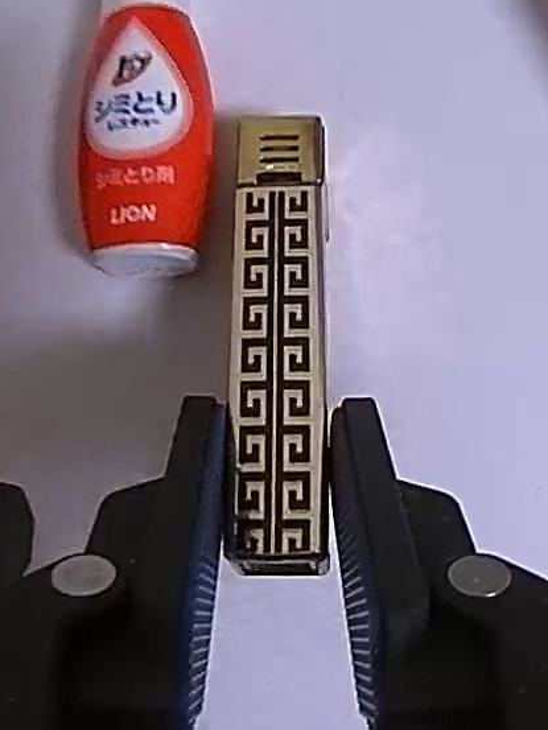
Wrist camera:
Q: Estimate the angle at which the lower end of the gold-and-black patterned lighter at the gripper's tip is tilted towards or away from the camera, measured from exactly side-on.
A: 11 degrees towards the camera
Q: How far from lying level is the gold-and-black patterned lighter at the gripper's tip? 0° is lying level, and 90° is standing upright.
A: 2 degrees
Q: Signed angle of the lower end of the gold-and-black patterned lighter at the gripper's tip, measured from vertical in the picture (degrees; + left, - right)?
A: 0
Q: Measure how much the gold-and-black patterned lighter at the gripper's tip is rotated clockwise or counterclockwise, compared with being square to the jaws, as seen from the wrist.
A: 0 degrees
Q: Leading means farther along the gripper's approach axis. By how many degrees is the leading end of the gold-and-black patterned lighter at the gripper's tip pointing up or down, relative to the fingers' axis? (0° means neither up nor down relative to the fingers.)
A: 55 degrees up
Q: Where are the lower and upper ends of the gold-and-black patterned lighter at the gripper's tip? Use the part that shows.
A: <278, 573> and <279, 116>
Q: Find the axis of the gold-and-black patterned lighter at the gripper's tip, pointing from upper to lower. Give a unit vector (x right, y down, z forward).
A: x=0.00, y=0.99, z=-0.15
